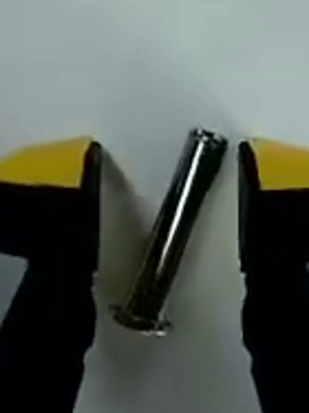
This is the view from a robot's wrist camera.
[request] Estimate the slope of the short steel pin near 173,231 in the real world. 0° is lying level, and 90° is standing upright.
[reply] 0°
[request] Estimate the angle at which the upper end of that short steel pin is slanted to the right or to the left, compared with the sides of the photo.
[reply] 21° right
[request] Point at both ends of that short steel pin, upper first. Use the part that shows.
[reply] 210,130 and 132,329
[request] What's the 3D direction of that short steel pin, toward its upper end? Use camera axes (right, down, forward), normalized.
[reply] (0.35, -0.94, 0.03)
